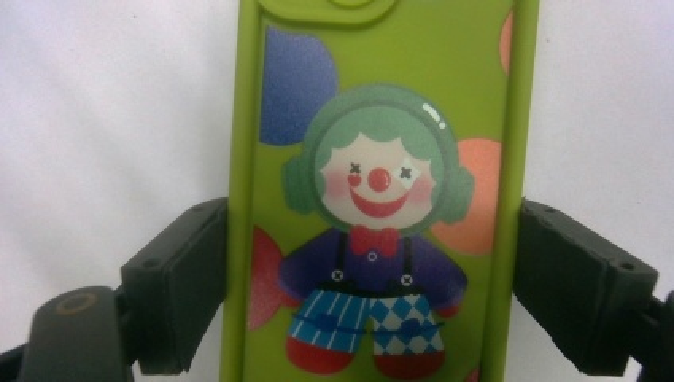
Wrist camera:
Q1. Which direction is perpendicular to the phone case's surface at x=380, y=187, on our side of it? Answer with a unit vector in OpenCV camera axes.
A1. [0.00, 0.04, -1.00]

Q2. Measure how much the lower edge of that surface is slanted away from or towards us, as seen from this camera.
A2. away by 2 deg

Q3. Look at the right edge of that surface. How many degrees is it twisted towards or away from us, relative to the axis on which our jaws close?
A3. towards by 1 deg

